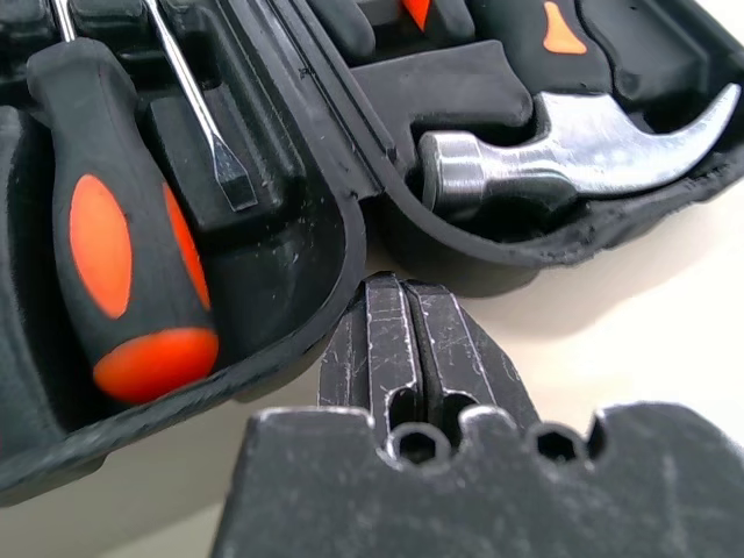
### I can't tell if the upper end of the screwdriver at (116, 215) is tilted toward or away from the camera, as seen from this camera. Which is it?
away

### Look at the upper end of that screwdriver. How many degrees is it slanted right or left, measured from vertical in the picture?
left by 14 degrees

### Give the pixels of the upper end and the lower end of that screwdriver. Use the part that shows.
(62, 0) and (161, 396)

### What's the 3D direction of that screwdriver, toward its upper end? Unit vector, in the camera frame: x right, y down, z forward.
[-0.39, -0.86, 0.33]

